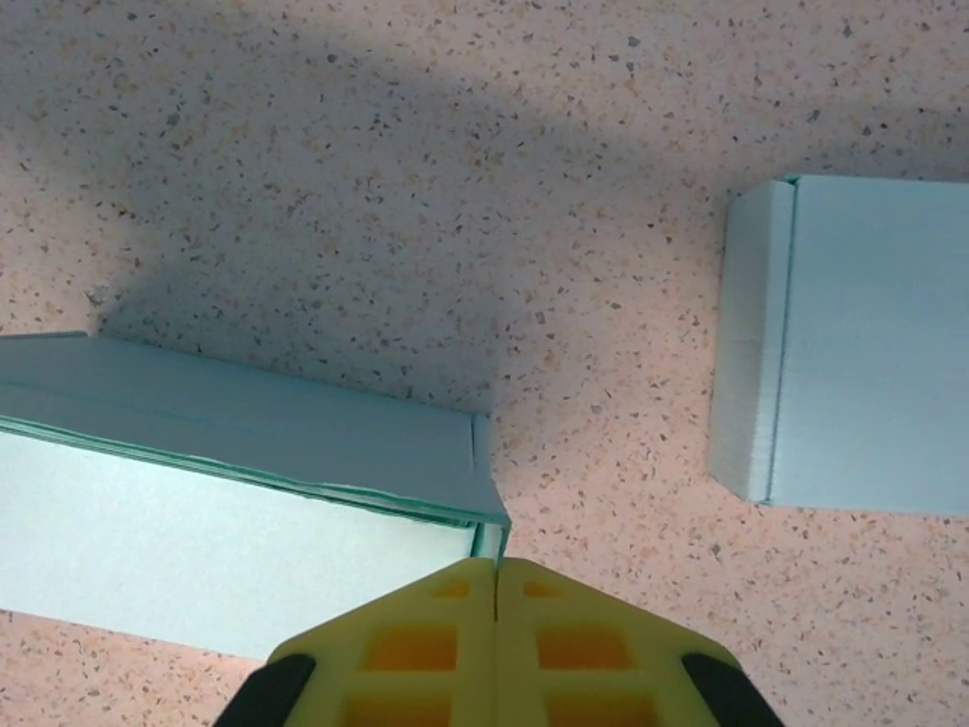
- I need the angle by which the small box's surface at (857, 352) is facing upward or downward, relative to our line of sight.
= down by 3 degrees
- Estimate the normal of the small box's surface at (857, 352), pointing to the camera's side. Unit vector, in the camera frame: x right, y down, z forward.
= (-0.02, 0.05, -1.00)
